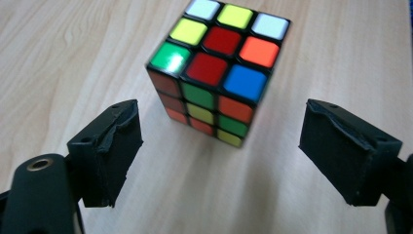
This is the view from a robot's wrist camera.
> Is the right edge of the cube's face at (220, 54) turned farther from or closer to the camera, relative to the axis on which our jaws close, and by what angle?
closer to the camera by 3°
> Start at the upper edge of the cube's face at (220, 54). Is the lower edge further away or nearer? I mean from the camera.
nearer
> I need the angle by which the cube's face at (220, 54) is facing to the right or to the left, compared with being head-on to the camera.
0°
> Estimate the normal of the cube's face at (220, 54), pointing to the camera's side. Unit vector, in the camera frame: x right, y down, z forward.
[-0.05, -0.42, -0.91]
